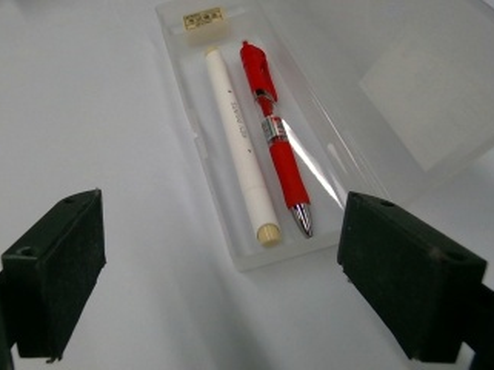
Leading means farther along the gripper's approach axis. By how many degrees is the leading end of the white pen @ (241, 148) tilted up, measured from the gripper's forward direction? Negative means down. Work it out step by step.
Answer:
Ends: upper (209, 49); lower (271, 245)
Axis, lower to upper (right, down, forward): x=-0.25, y=-0.83, z=0.50
Fingers: x=-0.17, y=-0.31, z=0.94
Result: 39
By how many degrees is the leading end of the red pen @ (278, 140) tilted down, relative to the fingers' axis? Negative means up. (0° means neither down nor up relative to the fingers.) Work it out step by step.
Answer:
Ends: upper (247, 40); lower (308, 237)
Axis, lower to upper (right, down, forward): x=-0.19, y=-0.85, z=0.49
Fingers: x=-0.17, y=-0.31, z=0.94
Result: -41
